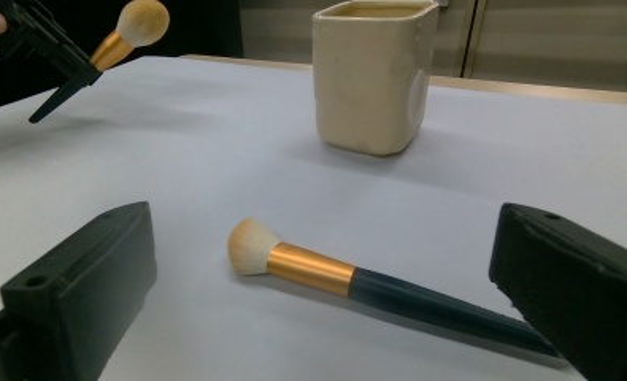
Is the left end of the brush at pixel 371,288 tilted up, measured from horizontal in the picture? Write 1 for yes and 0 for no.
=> 1
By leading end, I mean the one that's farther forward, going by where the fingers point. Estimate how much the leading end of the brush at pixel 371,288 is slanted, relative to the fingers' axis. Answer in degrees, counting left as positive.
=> 66
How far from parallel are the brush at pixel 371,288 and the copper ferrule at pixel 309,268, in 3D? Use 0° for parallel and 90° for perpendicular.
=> 0 degrees
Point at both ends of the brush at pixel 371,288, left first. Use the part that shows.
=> 227,242 and 559,347
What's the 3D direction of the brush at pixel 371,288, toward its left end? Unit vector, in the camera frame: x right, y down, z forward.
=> x=-0.93, y=-0.22, z=0.29
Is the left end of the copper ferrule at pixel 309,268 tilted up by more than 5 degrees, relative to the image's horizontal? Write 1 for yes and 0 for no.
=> 1
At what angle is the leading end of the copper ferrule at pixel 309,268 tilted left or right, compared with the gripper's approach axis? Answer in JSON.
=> {"direction": "left", "degrees": 66}
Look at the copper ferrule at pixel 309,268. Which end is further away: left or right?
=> The left end
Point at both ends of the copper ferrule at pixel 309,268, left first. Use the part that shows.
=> 268,255 and 351,281
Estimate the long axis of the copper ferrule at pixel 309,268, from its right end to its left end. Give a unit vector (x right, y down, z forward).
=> x=-0.93, y=-0.21, z=0.29
